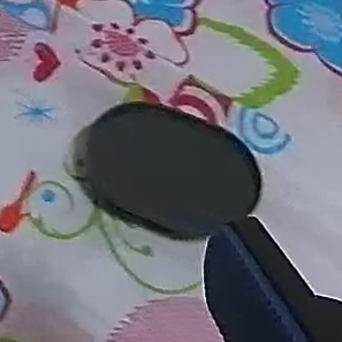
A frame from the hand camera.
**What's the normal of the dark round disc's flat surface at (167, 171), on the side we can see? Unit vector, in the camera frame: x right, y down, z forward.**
x=0.28, y=-0.54, z=-0.79

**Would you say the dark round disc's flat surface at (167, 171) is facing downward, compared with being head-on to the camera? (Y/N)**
N

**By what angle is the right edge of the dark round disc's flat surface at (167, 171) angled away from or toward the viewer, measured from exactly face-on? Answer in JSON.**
{"direction": "away", "degrees": 19}

